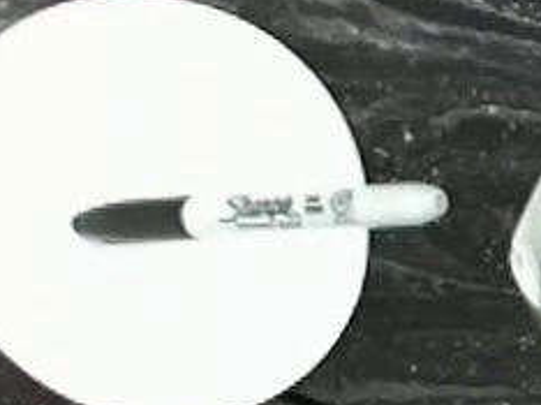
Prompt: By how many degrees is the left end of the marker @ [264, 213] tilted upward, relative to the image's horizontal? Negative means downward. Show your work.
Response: Ends: left [73, 225]; right [447, 201]
Result: -4

